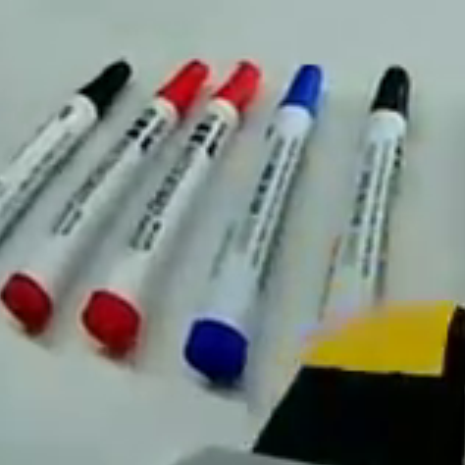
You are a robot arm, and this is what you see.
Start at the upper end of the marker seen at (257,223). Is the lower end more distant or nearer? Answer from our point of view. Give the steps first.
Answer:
Ends: lower (206,381); upper (316,66)
Axis, upper to lower (right, down, forward): x=-0.28, y=0.69, z=-0.66
Result: nearer
